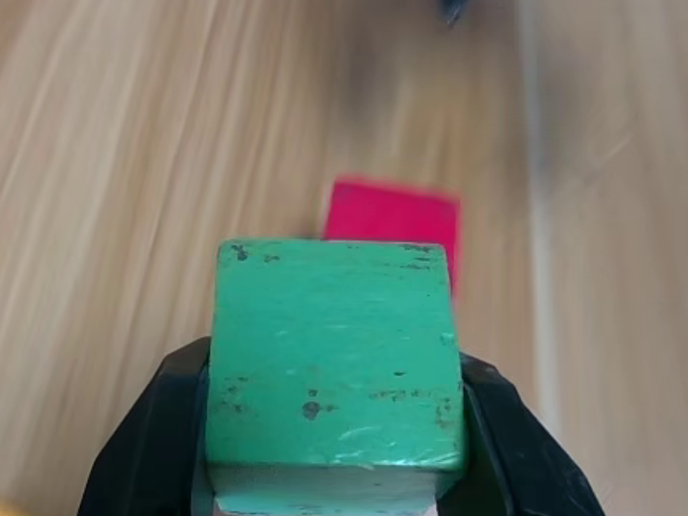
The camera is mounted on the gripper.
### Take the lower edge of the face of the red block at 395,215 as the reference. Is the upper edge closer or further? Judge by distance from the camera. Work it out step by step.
Normal (right, down, forward): x=0.10, y=-0.53, z=-0.84
Result: Further.

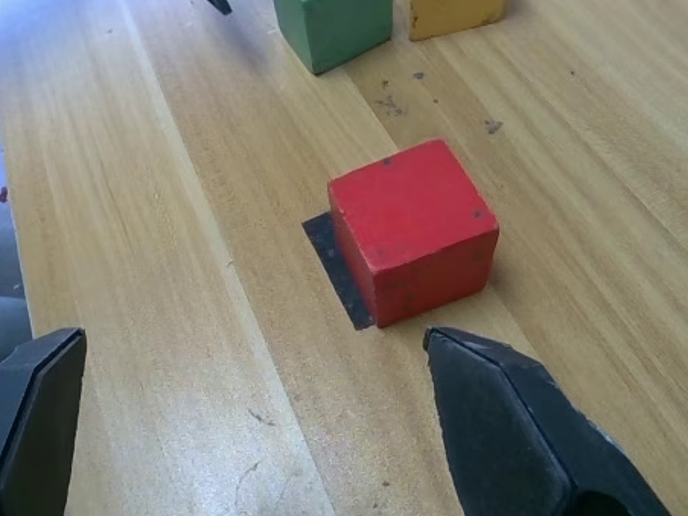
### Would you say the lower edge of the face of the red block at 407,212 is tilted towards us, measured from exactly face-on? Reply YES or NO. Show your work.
Normal (right, down, forward): x=-0.08, y=-0.50, z=-0.86
Result: YES

